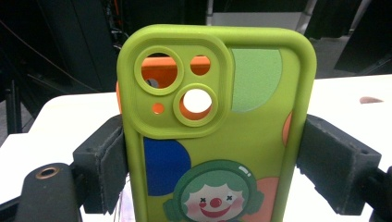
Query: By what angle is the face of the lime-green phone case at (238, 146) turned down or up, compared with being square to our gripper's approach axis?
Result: 0 degrees.
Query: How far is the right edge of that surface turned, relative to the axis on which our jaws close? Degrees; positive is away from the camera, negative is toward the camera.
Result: 6
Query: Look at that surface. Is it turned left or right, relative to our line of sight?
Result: Right.
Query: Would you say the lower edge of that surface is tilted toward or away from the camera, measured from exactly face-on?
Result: Away.
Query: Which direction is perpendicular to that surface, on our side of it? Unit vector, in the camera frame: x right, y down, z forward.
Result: [0.10, 0.30, -0.95]
